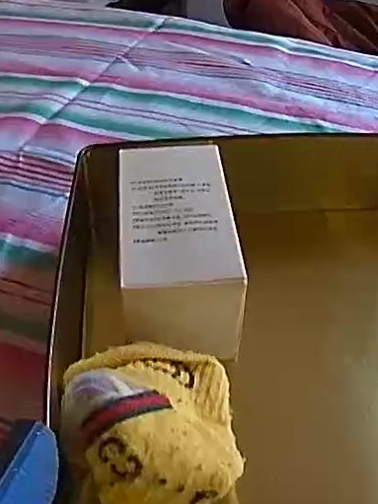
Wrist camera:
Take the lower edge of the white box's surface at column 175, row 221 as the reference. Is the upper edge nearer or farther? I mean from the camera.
farther

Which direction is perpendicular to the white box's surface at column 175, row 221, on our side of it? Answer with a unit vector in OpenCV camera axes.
(0.00, -0.72, -0.69)

